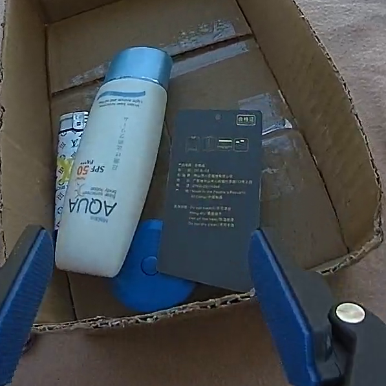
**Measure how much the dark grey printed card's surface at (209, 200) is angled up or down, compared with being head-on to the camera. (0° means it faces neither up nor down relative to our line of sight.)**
17° up.

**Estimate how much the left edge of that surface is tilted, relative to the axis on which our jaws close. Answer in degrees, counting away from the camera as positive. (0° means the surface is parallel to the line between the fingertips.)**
15

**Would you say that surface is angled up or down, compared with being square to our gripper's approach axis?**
Up.

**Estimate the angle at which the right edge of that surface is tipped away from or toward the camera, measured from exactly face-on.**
7° toward.

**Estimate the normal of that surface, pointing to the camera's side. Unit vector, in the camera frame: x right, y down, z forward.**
(-0.16, -0.31, -0.94)

